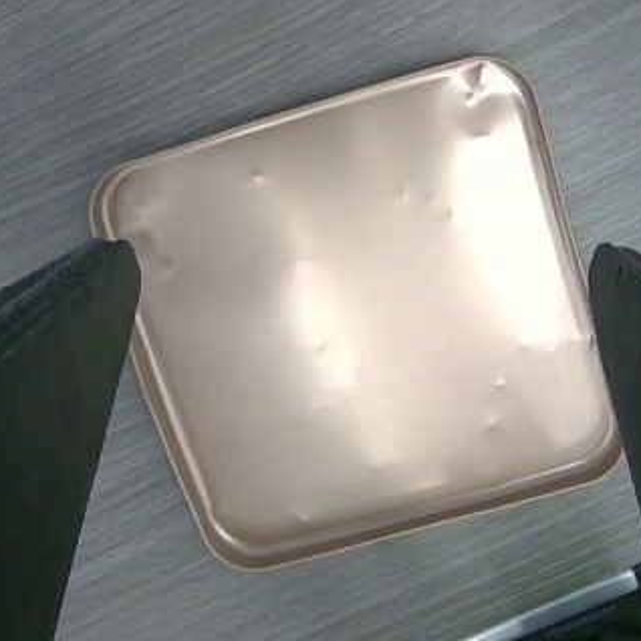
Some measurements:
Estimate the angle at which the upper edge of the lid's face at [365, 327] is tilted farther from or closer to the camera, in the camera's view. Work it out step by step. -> Normal (right, down, forward): x=-0.09, y=0.34, z=-0.94
Result: 20° closer to the camera
